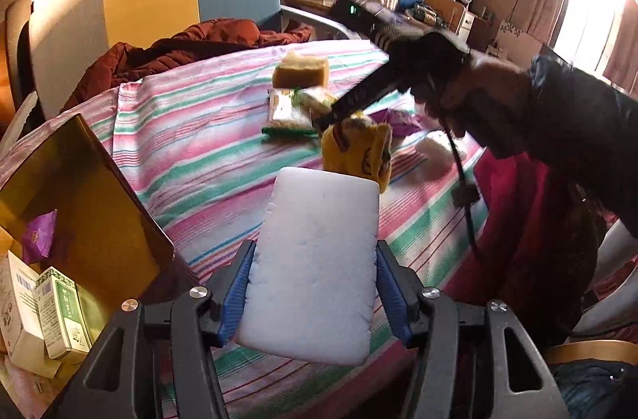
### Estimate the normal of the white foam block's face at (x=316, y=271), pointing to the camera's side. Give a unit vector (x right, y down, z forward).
(0.04, -0.50, -0.86)

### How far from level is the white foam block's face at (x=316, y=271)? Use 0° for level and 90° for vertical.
7°

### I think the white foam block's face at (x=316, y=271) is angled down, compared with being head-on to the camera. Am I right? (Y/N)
N

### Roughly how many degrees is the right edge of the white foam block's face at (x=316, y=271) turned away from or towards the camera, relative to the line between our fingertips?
0°

